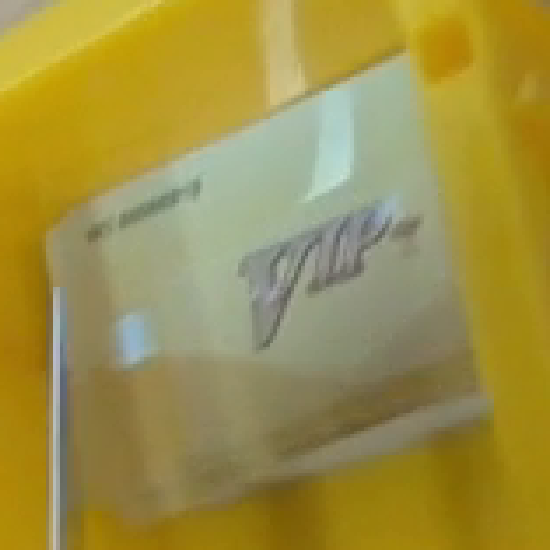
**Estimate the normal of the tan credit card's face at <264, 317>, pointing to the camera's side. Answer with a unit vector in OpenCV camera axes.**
[-0.50, -0.11, -0.86]

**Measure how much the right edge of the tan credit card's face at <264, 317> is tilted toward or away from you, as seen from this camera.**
Toward me by 30°.

